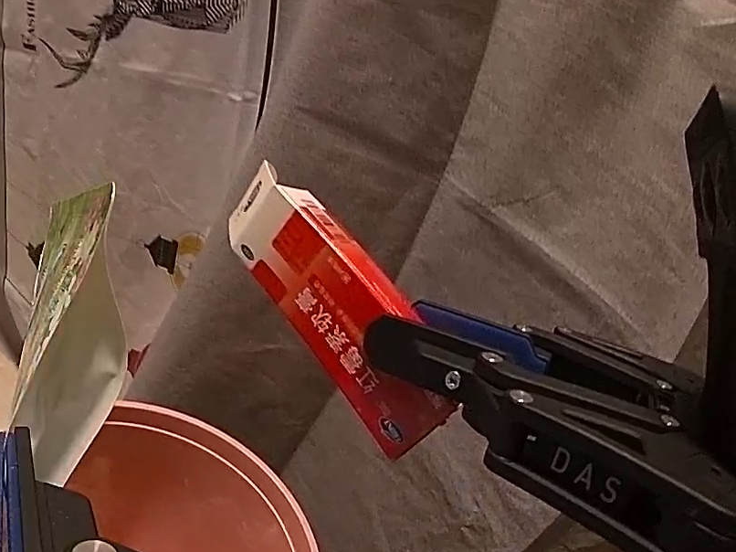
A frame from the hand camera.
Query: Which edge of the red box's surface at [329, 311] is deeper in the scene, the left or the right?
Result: the left edge
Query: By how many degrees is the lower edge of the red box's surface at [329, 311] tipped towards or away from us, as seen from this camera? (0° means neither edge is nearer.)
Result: 7 degrees away from us
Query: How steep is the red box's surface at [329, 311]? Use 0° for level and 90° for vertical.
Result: 81 degrees
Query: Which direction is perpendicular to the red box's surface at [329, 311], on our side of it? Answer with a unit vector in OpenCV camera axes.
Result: (-0.40, 0.06, -0.91)
